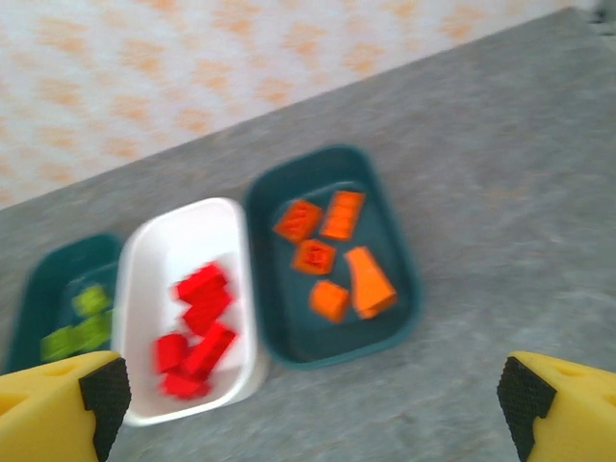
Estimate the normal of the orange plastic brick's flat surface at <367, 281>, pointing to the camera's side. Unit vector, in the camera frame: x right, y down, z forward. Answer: (-0.35, -0.44, -0.83)
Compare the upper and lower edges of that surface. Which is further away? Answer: upper
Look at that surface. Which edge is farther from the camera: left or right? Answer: left
